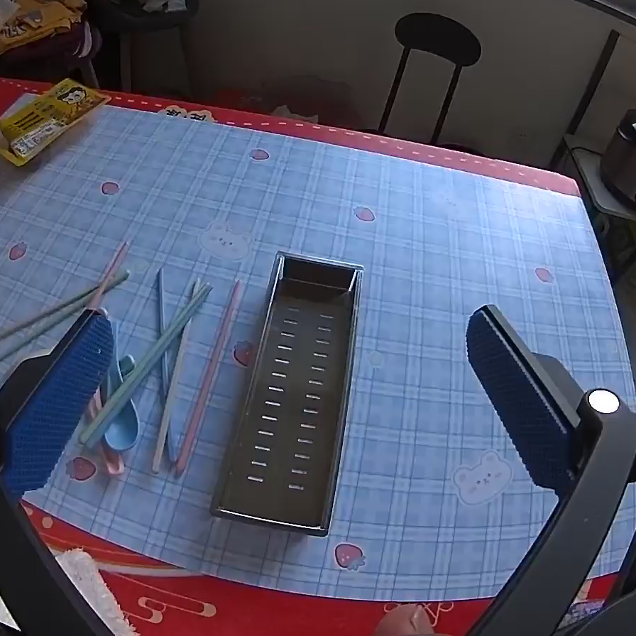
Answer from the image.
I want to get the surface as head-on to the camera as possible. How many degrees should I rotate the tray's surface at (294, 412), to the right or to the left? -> Turn it left by 4°.
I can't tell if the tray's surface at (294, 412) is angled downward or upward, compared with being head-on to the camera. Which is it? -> Up.
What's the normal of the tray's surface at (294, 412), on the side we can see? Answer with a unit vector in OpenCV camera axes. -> x=0.12, y=-0.48, z=-0.87
